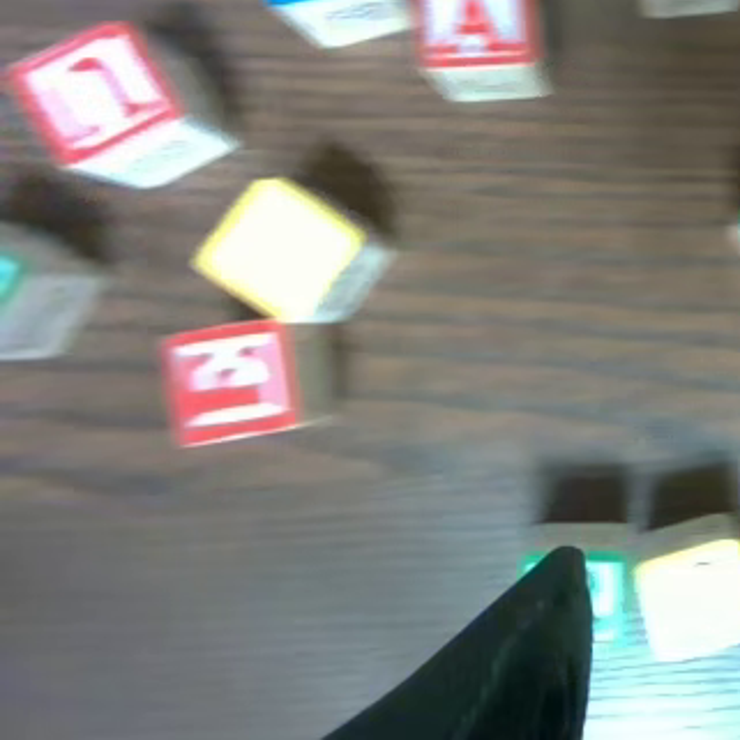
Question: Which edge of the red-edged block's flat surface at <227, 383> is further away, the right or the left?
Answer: left

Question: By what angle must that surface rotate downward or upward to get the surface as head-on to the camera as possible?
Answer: turn it 4 degrees up

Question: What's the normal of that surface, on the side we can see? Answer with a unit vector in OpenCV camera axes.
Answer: x=-0.34, y=0.05, z=-0.94

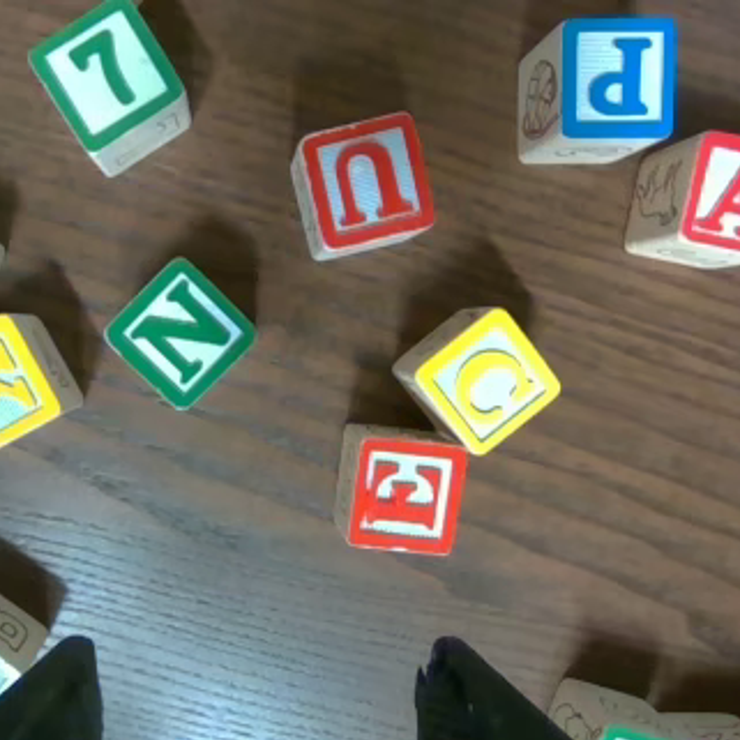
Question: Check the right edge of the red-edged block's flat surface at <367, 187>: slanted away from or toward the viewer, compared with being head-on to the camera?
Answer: away

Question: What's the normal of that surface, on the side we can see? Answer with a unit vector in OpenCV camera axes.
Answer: x=0.18, y=0.06, z=-0.98

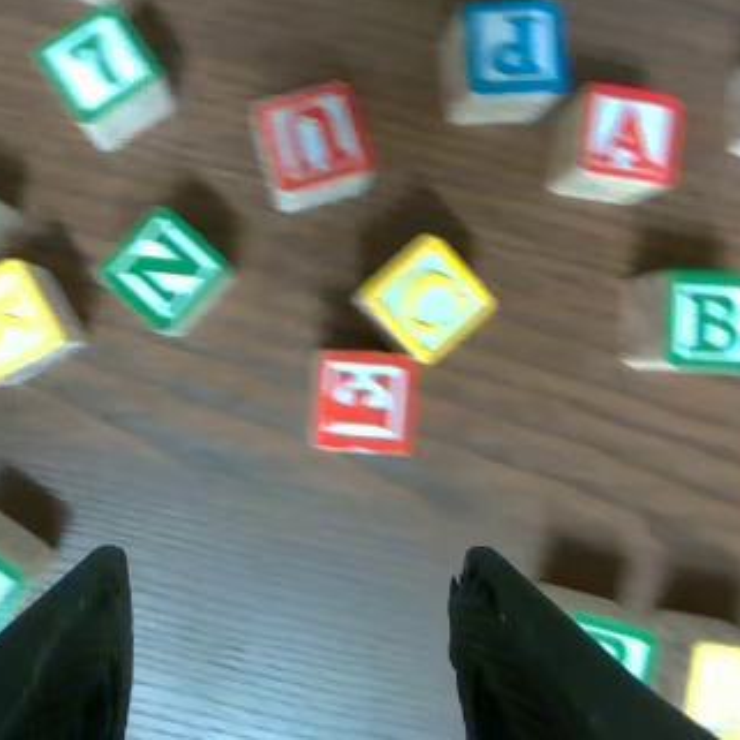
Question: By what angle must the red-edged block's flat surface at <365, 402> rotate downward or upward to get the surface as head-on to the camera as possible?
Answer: turn it 4 degrees up

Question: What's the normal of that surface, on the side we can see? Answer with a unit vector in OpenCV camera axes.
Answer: x=0.10, y=0.03, z=-0.99

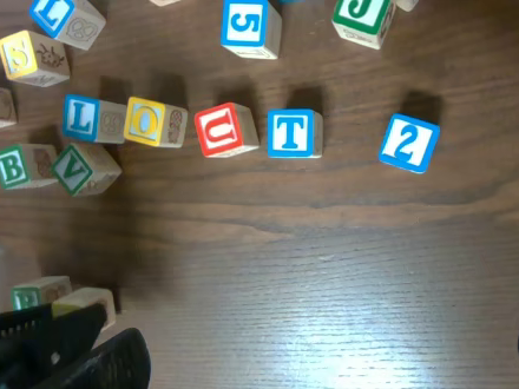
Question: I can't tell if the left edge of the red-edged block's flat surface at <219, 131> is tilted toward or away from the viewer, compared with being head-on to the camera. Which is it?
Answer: away

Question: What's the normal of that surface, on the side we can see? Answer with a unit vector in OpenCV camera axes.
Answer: x=-0.37, y=0.08, z=-0.93

